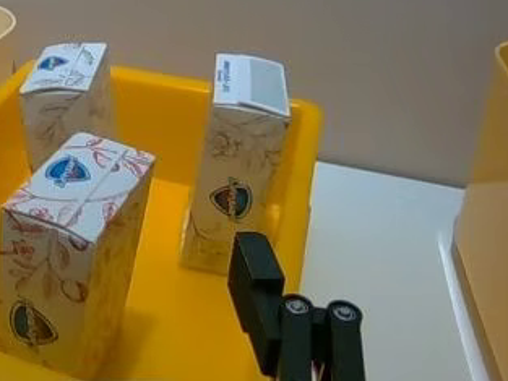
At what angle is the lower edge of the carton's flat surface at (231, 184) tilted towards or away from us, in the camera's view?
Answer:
Away by 32 degrees
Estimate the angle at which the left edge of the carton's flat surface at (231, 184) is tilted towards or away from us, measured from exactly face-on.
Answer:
Away by 6 degrees
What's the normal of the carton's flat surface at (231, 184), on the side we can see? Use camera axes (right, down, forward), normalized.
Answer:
(-0.06, 0.54, -0.84)
